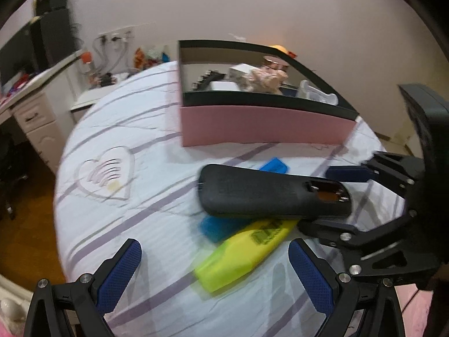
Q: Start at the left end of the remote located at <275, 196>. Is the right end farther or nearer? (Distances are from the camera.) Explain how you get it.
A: Ends: right <352, 202>; left <196, 189>
Axis, left to right (right, down, forward): x=0.98, y=0.11, z=0.19
Result: farther
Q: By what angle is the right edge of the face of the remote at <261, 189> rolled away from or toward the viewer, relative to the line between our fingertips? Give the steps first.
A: Normal (right, down, forward): x=0.20, y=-0.65, z=-0.74
Line between the fingertips: x=1.00, y=0.01, z=0.07
Result: away from the viewer by 8 degrees
